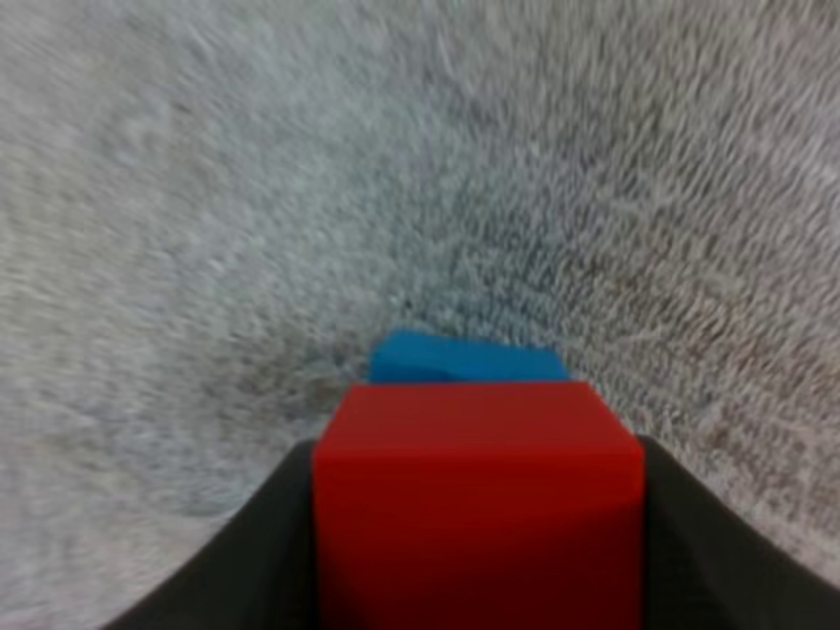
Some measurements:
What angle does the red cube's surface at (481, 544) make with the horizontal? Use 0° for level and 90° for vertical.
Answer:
4 degrees
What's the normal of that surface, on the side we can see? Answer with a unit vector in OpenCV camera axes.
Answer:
x=-0.01, y=0.07, z=-1.00
